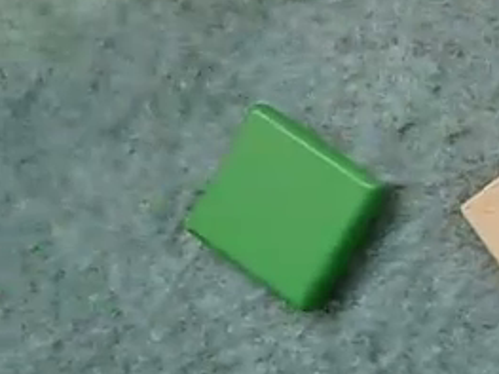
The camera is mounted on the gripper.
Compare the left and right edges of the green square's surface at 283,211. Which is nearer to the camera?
Right
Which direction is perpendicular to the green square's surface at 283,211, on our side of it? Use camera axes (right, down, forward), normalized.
[-0.49, -0.07, -0.87]
